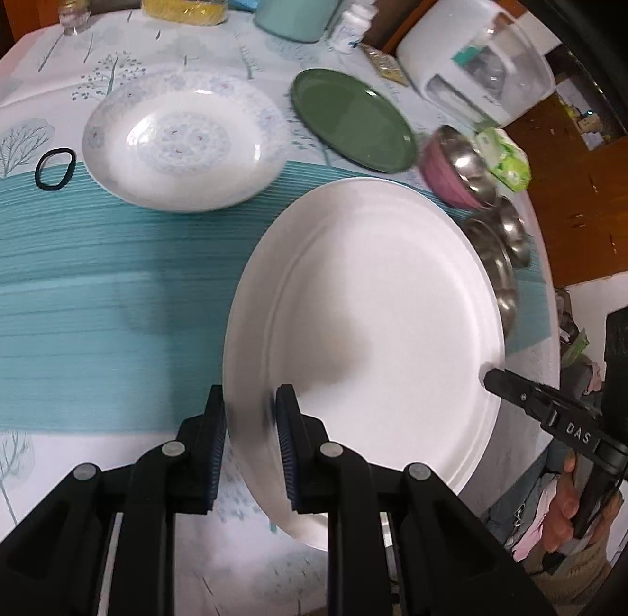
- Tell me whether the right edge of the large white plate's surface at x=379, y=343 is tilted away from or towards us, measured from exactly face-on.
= Away from us.
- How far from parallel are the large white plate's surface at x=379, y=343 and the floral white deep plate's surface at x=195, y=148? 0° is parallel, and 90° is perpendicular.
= 8°.
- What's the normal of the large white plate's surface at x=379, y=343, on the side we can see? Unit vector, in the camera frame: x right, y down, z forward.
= (0.46, -0.04, -0.89)
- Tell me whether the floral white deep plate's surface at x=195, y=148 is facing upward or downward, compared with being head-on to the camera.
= Upward.
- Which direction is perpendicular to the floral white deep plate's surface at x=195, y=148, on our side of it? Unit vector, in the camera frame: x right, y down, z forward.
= (0.45, -0.19, -0.87)
